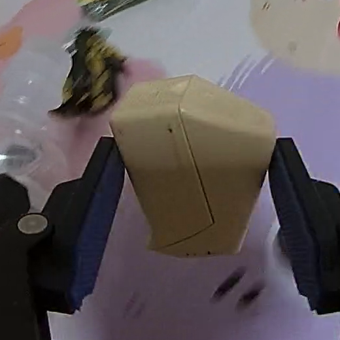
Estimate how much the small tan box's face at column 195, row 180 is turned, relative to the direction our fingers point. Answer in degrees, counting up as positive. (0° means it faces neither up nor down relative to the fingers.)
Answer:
-6
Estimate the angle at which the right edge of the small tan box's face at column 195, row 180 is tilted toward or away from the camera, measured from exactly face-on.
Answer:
2 degrees toward the camera
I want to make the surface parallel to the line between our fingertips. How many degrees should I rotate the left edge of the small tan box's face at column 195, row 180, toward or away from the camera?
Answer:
turn it 1 degree toward the camera
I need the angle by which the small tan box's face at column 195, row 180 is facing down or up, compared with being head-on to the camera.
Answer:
42 degrees down
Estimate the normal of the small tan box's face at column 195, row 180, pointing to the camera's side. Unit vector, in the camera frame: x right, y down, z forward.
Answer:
x=-0.08, y=0.64, z=-0.76
